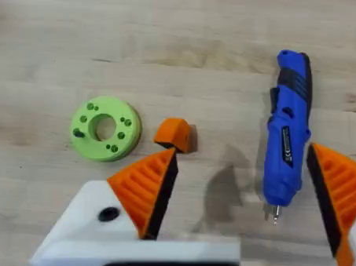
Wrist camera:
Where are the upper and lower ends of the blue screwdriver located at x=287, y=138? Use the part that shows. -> x=298, y=51 and x=276, y=224
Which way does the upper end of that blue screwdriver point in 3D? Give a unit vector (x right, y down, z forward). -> (0.21, -0.95, 0.22)
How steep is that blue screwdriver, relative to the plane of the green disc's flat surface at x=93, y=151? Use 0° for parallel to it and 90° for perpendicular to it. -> 3 deg.
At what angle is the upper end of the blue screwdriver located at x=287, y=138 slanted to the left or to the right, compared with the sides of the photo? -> Right by 7 deg.
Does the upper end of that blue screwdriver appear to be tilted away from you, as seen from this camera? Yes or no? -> Yes.
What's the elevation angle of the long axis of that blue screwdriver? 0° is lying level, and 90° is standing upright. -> 3 deg.
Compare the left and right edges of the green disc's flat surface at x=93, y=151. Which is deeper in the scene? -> Left.
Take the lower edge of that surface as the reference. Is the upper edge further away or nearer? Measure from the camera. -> Further away.
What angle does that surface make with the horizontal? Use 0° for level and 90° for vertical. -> 0 deg.
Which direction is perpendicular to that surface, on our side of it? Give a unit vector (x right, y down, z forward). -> (-0.22, -0.22, -0.95)
